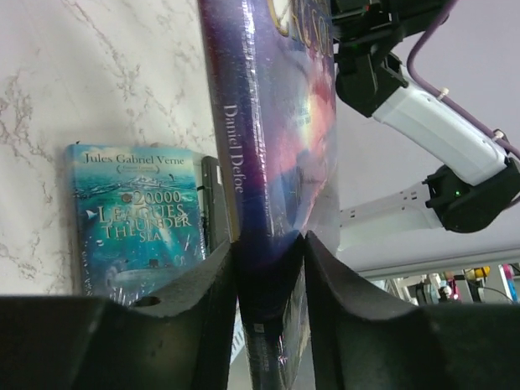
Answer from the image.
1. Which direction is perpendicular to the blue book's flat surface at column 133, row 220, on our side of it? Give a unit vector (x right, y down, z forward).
(0.59, -0.24, -0.77)
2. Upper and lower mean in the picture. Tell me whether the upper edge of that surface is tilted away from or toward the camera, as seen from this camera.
Away from the camera
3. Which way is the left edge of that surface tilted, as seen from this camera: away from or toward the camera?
Toward the camera
